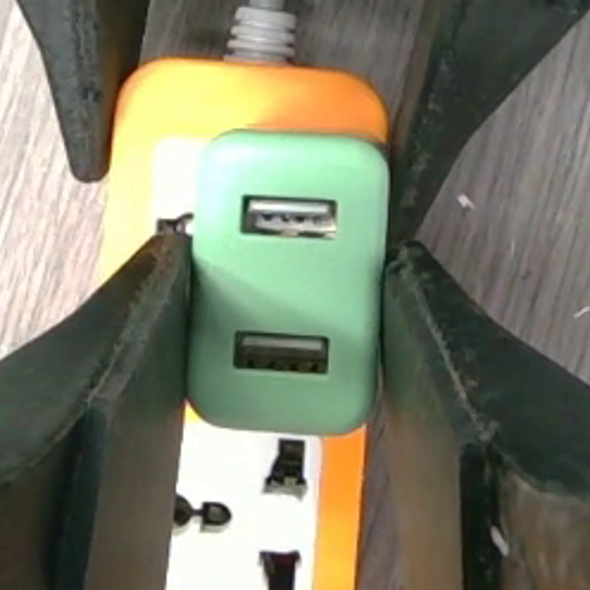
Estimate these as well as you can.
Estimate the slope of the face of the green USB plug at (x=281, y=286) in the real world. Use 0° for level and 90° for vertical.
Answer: 3 degrees
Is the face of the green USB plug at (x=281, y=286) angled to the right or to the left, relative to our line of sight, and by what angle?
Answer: left by 3 degrees
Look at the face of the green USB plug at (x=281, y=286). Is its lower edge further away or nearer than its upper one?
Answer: further away
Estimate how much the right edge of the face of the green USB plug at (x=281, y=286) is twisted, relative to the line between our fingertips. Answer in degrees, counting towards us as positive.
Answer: 2
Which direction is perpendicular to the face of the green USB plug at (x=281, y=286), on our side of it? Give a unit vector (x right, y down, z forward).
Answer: (-0.03, 0.17, -0.99)
